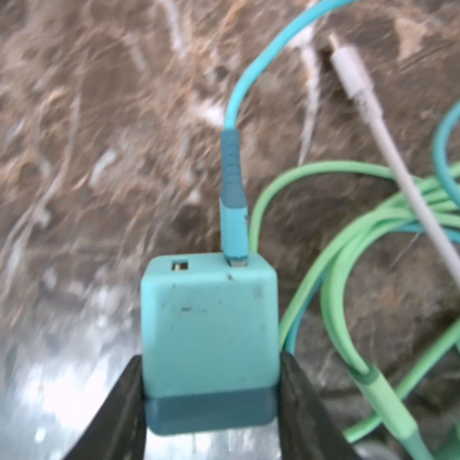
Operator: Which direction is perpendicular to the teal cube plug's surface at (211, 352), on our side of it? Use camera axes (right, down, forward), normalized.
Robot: x=0.11, y=0.08, z=-0.99
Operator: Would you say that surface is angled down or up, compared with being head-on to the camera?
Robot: down
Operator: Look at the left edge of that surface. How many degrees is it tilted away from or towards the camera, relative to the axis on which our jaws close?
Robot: 2° towards the camera
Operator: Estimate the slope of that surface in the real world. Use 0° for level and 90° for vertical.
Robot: 4°
